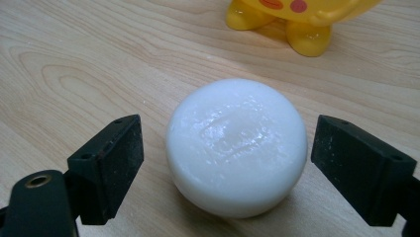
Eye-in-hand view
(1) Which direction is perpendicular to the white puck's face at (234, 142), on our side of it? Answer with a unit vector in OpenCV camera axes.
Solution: [-0.03, -0.47, -0.88]
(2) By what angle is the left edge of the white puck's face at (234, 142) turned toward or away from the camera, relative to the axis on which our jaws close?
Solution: 3 deg away
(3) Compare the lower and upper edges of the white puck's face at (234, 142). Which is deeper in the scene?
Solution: upper
